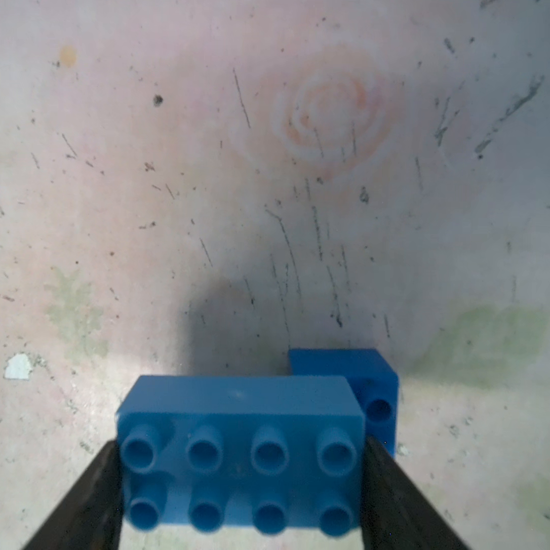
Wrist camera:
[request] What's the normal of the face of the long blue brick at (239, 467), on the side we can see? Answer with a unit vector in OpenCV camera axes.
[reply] x=0.09, y=0.16, z=-0.98
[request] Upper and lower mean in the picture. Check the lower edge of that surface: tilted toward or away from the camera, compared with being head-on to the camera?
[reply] Away
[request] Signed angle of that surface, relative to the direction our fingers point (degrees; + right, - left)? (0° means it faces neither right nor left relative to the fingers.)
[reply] -2
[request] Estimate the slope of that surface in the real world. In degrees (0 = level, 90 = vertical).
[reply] 3 degrees
